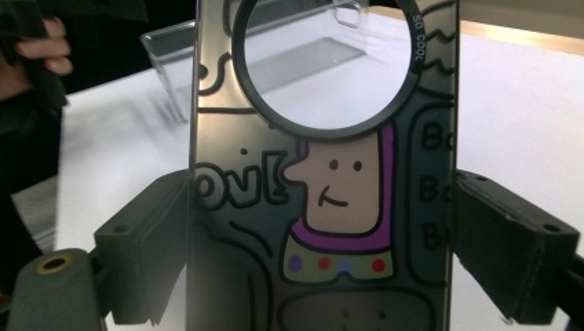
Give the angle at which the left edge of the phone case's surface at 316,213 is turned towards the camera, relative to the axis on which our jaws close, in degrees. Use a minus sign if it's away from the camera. -1
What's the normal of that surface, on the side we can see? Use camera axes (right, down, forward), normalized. (-0.02, 0.01, -1.00)
